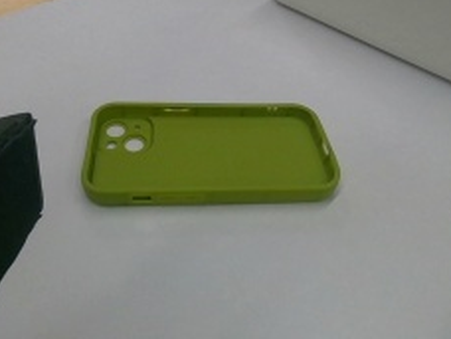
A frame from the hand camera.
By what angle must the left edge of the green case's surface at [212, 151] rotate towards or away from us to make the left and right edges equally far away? turn it away from us by 6 degrees
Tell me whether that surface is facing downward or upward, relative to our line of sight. up
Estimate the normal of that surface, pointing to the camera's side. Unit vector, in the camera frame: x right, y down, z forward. [0.10, -0.65, -0.76]
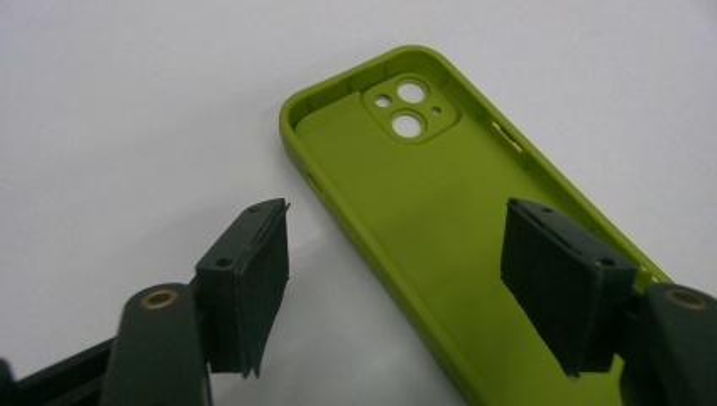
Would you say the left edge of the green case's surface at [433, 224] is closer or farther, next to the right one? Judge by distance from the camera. closer
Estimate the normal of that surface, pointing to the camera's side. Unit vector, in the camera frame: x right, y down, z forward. [0.09, -0.42, -0.90]
